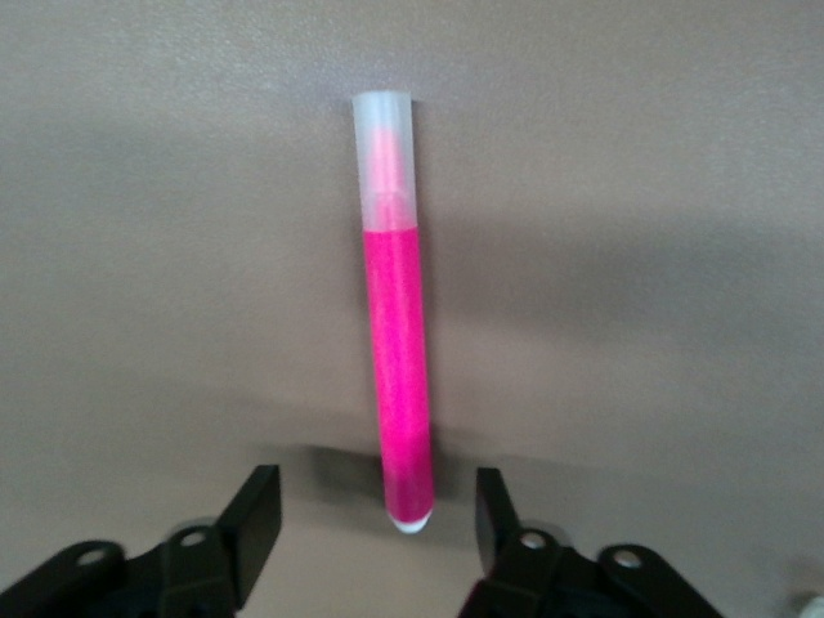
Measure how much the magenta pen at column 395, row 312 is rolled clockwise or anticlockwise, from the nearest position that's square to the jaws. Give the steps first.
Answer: Ends: lower column 411, row 532; upper column 379, row 91
Axis, upper to lower (right, down, forward): [0.06, 0.97, 0.24]
Fingers: [0.00, -0.11, 0.99]
Result: Anticlockwise by 3 degrees.
